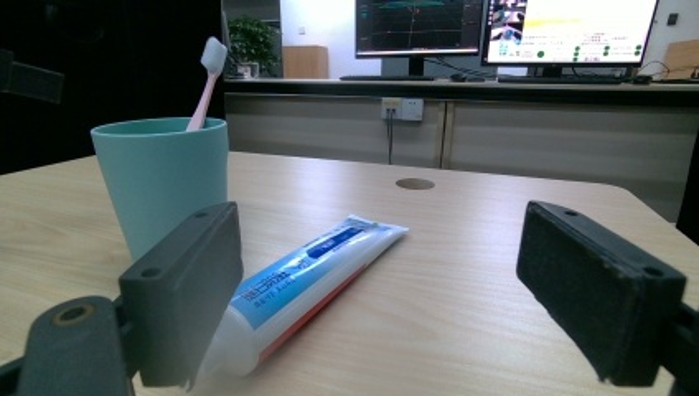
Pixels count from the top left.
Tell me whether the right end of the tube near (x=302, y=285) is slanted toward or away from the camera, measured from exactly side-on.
Away from the camera.

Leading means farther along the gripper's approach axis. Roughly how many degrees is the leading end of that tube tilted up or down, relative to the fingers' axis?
2 deg down.

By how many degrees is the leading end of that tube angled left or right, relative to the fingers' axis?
27 deg right.

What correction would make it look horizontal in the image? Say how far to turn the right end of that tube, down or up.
Turn it 39 deg down.

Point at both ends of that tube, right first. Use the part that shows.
(x=392, y=211) and (x=197, y=371)

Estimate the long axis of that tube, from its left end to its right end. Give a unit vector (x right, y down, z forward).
x=0.44, y=-0.24, z=0.86

